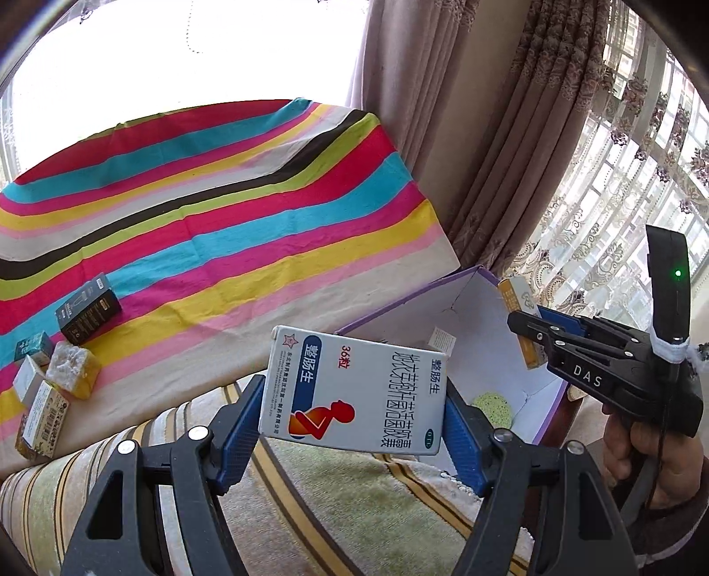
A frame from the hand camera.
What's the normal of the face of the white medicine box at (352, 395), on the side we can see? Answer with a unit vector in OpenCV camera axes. x=0.18, y=-0.40, z=-0.90
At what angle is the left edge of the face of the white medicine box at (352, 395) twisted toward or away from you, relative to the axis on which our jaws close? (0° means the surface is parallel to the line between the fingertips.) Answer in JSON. {"direction": "toward", "degrees": 9}
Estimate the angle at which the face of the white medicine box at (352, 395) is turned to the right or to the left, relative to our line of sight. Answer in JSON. {"direction": "right", "degrees": 10}
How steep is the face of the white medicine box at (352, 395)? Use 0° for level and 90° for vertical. 20°
